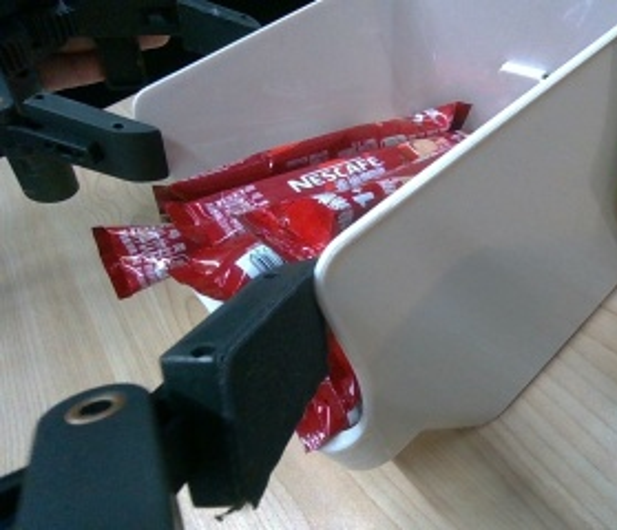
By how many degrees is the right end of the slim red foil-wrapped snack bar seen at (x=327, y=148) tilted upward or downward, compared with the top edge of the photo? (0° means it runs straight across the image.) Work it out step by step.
Ends: right (x=470, y=110); left (x=166, y=192)
Result: Upward by 15 deg.
